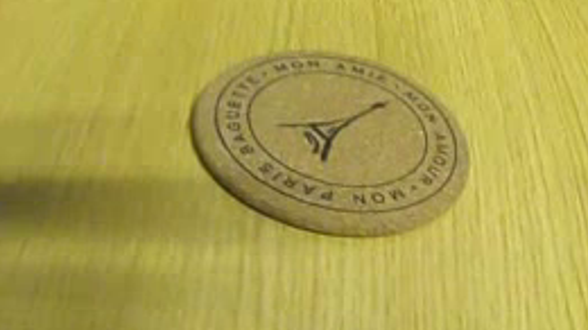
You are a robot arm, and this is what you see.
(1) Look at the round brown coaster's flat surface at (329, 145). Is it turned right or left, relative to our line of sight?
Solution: right
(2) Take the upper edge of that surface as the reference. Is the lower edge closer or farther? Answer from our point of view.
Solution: closer
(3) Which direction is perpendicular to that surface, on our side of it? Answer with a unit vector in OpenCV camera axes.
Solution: [0.16, -0.70, -0.69]
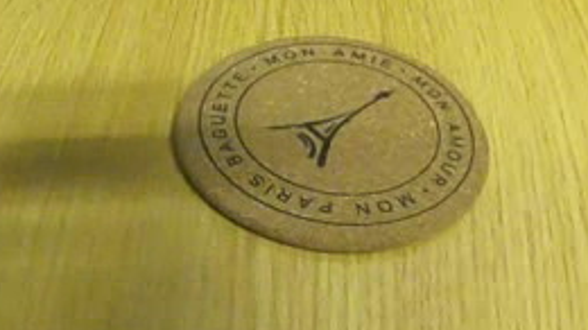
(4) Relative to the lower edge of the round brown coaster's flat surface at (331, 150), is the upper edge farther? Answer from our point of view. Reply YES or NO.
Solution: YES
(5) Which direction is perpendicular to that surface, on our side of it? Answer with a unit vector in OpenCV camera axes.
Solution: [0.07, -0.66, -0.74]
